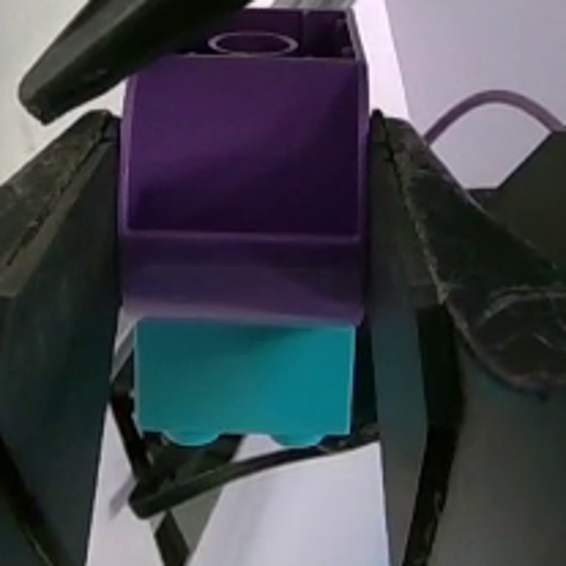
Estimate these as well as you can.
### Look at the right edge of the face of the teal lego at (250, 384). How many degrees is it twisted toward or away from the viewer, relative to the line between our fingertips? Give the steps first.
Normal (right, down, forward): x=0.04, y=0.59, z=-0.81
Line between the fingertips: x=1.00, y=0.00, z=-0.01
Result: 3 deg away

